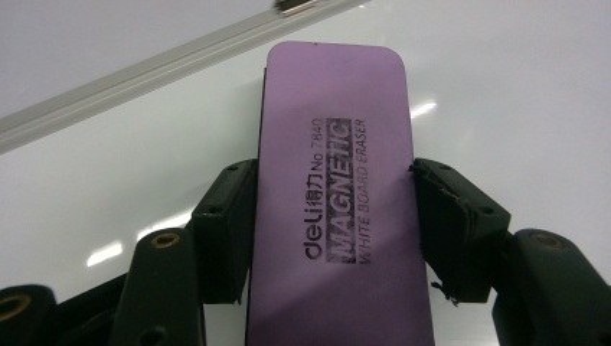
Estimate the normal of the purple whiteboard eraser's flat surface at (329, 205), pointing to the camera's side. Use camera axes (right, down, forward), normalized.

x=0.05, y=-0.35, z=-0.94

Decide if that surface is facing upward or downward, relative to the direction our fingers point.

Up.

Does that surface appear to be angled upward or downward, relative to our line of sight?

Up.

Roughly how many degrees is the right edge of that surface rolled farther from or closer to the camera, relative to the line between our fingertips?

Farther by 3°.

